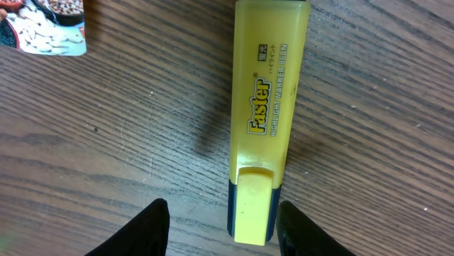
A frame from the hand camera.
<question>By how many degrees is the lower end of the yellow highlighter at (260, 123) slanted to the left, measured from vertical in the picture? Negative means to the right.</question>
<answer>6</answer>
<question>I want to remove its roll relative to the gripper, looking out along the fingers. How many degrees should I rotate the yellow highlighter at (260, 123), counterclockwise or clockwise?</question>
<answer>Turn it 2° CCW</answer>
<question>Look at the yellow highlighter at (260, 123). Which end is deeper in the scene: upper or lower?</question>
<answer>Lower</answer>
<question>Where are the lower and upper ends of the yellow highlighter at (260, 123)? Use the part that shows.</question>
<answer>(247, 244) and (273, 0)</answer>
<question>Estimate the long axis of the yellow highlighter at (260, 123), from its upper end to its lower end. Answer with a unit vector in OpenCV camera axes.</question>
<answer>(-0.05, 0.93, 0.36)</answer>
